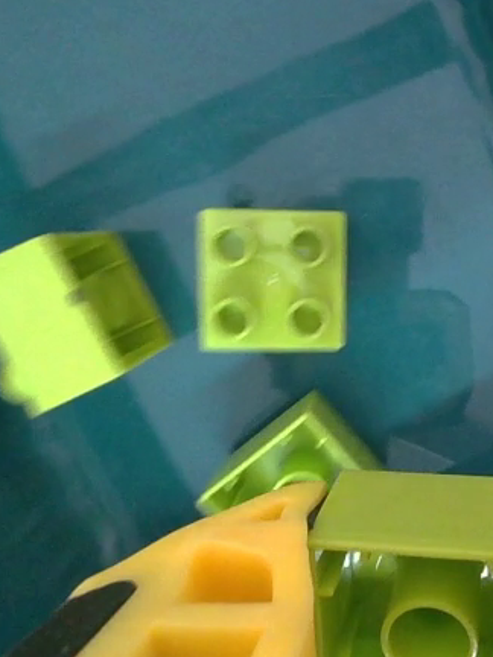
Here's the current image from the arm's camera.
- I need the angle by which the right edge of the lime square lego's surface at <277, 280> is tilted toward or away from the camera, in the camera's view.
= toward by 8°
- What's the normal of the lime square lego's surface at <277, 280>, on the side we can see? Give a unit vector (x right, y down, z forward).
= [-0.18, 0.19, -0.97]
